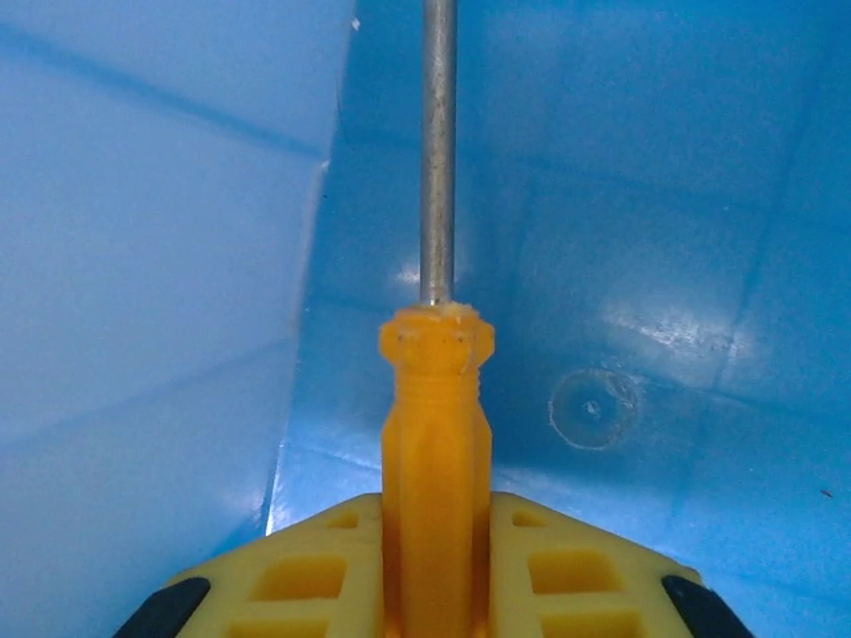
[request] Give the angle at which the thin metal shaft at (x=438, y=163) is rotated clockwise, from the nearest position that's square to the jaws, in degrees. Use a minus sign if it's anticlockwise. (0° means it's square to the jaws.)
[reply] 2
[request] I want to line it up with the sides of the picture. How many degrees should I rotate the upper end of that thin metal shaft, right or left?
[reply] turn it left by 1 deg
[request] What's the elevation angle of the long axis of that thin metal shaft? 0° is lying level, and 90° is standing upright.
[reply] 8 deg
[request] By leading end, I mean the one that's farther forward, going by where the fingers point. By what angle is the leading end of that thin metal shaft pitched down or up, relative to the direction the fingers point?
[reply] up by 66 deg
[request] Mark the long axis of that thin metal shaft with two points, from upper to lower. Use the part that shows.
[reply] (x=441, y=0) and (x=435, y=303)
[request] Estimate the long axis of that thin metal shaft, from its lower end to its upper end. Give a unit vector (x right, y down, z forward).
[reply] (0.02, -1.00, -0.02)
